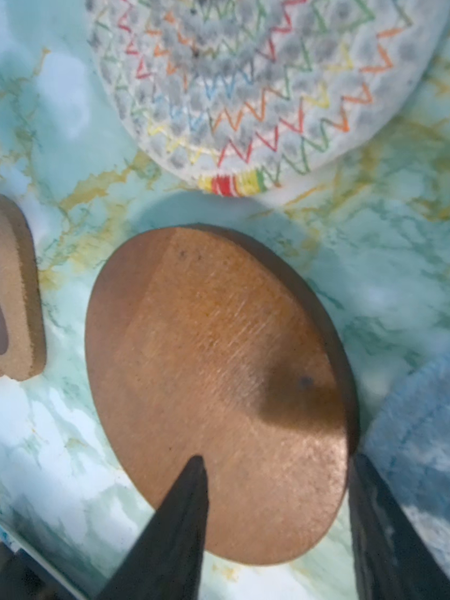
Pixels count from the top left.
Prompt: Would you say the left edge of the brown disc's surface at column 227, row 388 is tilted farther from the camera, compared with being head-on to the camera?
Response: Yes.

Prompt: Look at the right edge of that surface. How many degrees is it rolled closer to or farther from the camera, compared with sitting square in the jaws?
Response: Closer by 29°.

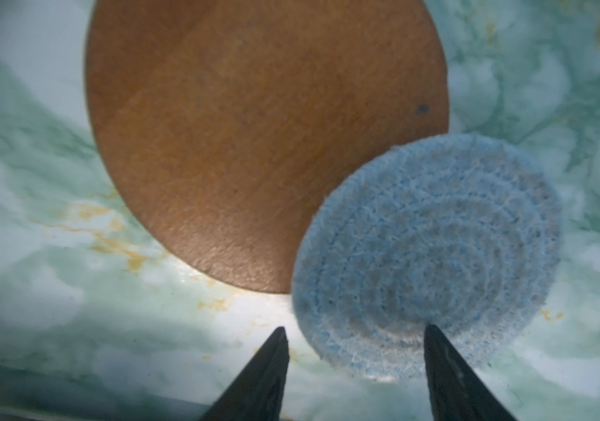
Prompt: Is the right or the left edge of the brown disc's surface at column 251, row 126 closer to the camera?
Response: Right.

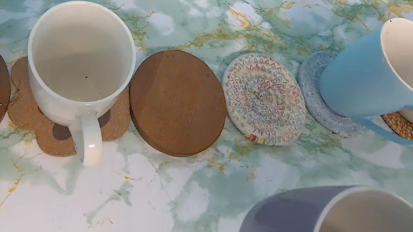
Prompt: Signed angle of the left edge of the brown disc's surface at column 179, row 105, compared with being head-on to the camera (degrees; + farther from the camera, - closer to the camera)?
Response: -22

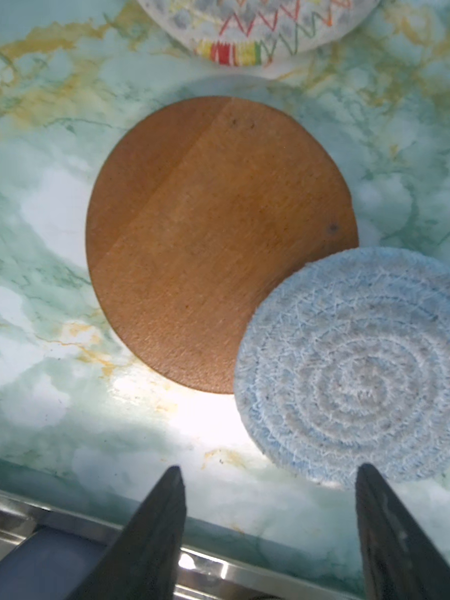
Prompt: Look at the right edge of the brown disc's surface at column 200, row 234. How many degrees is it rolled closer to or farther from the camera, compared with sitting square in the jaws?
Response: Closer by 7°.

